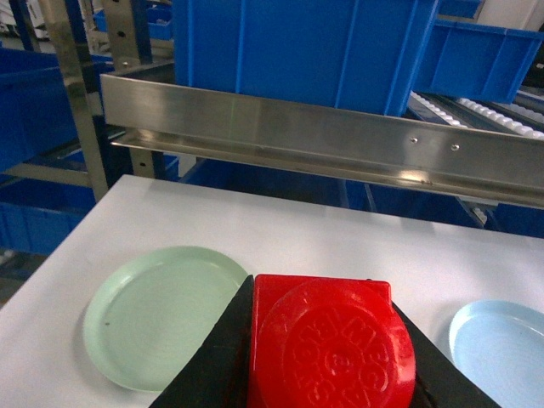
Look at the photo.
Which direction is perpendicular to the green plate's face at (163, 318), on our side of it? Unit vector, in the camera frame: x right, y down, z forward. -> [0.09, -0.79, -0.61]
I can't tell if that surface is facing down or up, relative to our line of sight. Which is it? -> Up.
